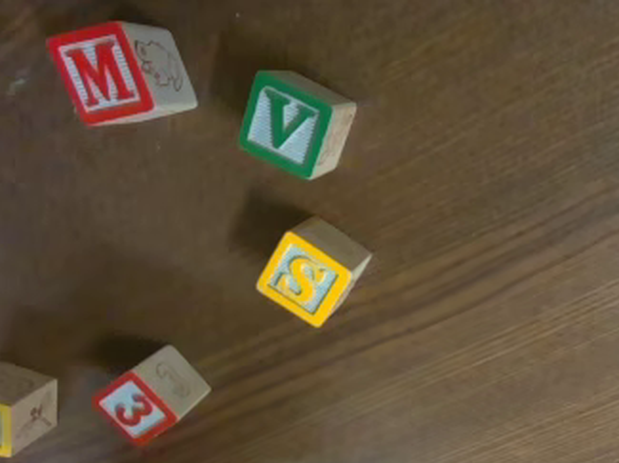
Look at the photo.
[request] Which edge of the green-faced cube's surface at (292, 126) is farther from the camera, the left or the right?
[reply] The left edge
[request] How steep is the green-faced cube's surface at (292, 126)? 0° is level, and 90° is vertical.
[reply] 1 degree
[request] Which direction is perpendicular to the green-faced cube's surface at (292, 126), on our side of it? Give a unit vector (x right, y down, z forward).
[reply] (-0.36, 0.24, -0.90)
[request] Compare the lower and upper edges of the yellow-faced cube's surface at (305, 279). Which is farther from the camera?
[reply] The lower edge
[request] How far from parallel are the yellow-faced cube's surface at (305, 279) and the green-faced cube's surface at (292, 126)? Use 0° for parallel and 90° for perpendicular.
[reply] 1 degree
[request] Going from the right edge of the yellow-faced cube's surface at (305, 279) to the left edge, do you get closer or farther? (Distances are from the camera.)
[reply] Farther
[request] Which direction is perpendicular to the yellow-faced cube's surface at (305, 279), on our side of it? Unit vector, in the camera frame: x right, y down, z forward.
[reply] (-0.35, 0.22, -0.91)
